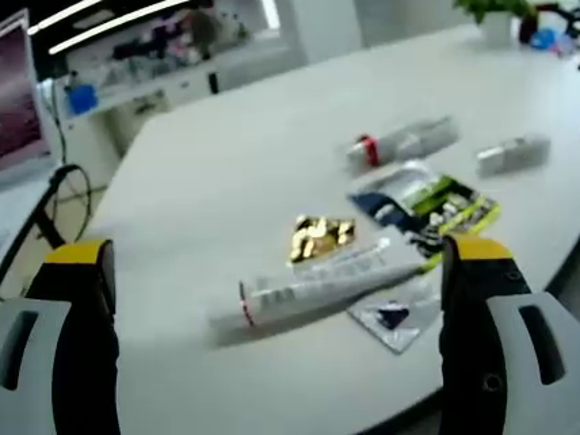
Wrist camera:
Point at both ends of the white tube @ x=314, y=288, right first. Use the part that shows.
x=416, y=247 and x=207, y=312
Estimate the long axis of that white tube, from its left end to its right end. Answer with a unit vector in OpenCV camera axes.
[0.96, -0.26, 0.11]
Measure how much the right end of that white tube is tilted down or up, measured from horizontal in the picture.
17° up
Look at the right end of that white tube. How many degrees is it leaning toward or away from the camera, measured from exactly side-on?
8° away
